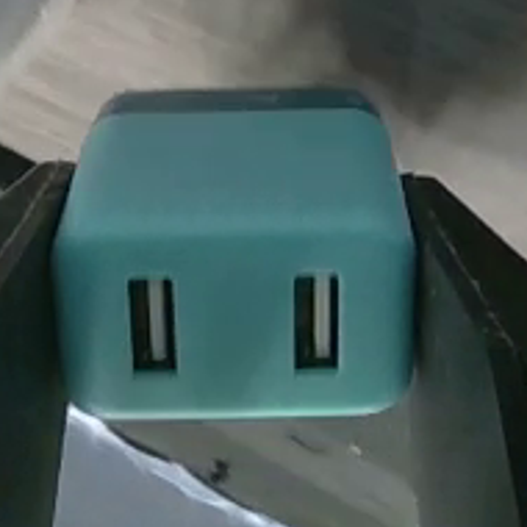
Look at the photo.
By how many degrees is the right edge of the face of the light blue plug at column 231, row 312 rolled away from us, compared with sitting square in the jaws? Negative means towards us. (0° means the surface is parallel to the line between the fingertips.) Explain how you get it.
Normal (right, down, forward): x=-0.01, y=0.48, z=-0.87
Line between the fingertips: x=1.00, y=0.01, z=0.00
Result: -1

